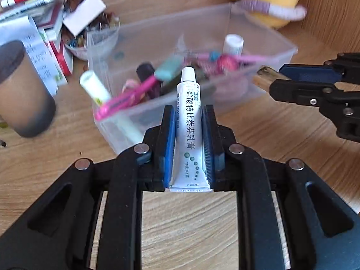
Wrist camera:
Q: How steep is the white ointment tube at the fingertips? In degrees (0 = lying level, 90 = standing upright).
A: 15°
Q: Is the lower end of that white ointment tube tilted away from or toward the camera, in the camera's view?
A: toward
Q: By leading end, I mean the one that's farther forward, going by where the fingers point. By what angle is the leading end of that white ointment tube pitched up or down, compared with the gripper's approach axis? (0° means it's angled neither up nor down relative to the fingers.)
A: up by 39°
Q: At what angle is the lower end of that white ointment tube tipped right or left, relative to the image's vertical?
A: right by 2°
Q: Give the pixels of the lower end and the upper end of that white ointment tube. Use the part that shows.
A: x=191, y=192 and x=187, y=66
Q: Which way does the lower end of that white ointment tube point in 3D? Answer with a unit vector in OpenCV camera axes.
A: (0.01, 0.97, -0.25)
